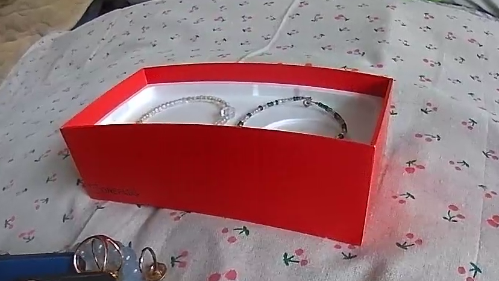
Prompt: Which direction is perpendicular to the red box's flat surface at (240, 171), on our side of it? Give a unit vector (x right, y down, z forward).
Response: (-0.39, 0.47, -0.79)

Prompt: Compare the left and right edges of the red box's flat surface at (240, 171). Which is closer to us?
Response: right

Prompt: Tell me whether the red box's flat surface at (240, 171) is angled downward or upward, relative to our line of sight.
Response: down

